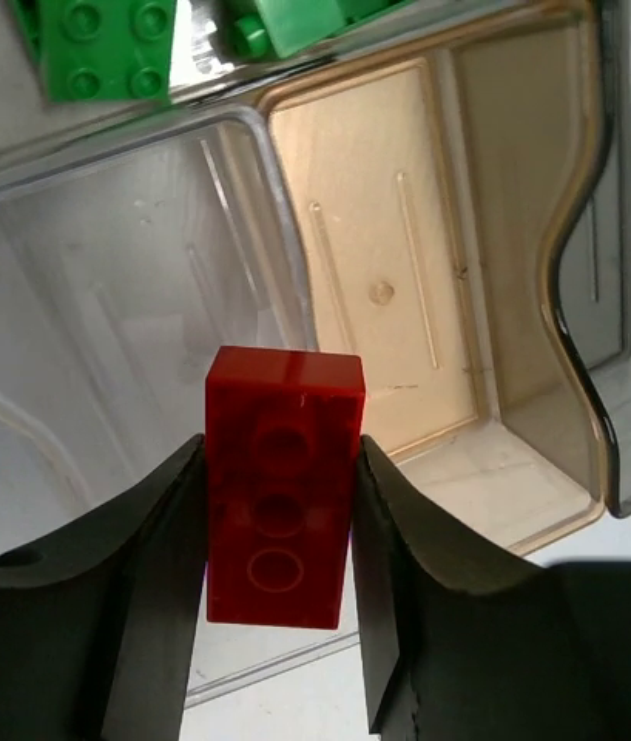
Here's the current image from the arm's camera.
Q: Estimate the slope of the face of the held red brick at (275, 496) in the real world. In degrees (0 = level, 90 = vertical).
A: 20 degrees
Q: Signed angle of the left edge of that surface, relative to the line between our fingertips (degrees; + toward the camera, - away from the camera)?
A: -1
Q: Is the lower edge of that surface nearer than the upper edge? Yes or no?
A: No
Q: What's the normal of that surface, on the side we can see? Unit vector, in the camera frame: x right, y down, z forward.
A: x=-0.02, y=0.34, z=-0.94
